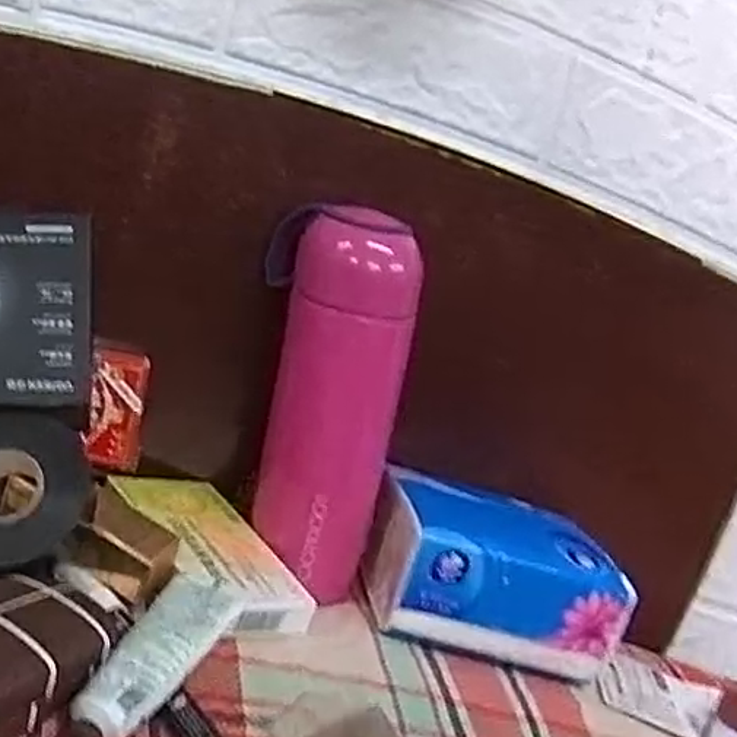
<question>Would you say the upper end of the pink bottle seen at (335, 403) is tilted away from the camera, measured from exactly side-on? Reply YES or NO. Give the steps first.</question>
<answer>Ends: upper (362, 207); lower (297, 598)
Axis, lower to upper (right, down, forward): x=0.18, y=-0.95, z=-0.25
Result: NO</answer>
